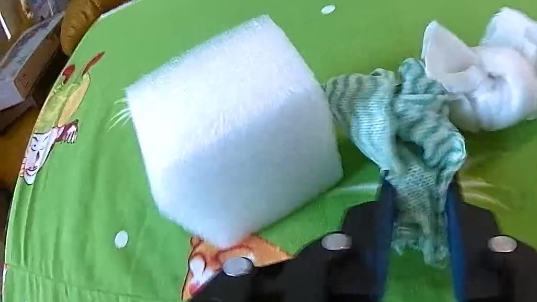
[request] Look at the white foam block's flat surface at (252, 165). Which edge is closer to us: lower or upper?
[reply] the upper edge
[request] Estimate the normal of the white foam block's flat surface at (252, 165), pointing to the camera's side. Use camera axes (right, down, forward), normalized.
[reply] (0.36, 0.66, -0.66)
